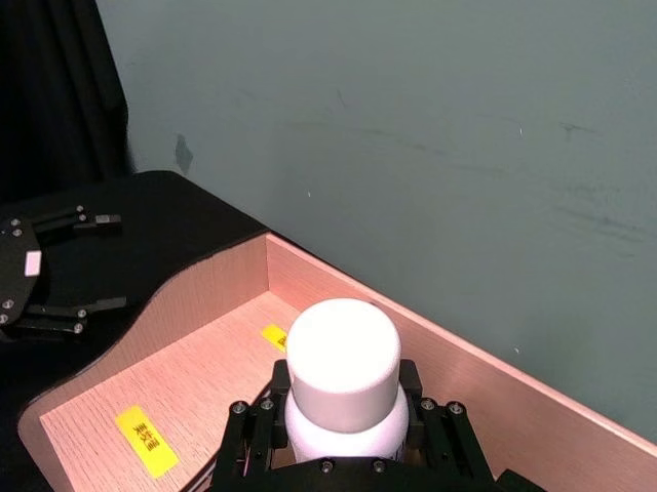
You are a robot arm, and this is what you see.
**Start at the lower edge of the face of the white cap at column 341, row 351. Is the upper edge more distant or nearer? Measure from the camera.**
More distant.

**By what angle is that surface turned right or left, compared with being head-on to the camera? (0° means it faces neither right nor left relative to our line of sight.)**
5° left.

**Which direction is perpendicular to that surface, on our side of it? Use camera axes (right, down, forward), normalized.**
[-0.08, -0.80, -0.59]

